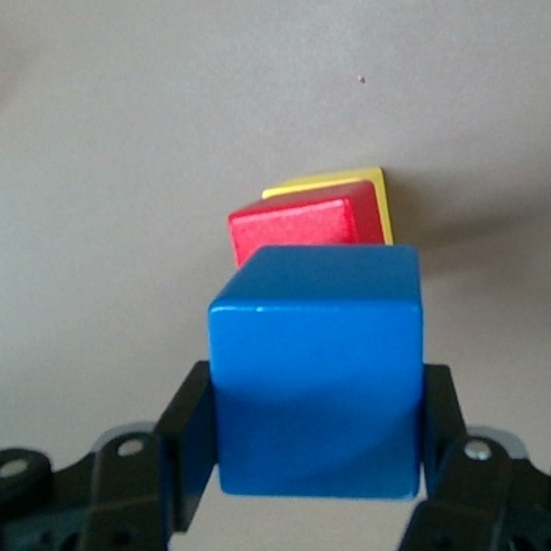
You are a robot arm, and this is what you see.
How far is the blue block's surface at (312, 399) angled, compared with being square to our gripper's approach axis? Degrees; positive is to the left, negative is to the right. 3
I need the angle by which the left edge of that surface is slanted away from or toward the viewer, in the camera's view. away by 8 deg
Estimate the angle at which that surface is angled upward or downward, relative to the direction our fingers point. 0 deg
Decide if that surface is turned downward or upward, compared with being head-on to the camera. down
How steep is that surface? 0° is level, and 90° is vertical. 8 deg
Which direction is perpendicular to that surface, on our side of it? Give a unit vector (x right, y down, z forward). x=-0.19, y=0.27, z=-0.94
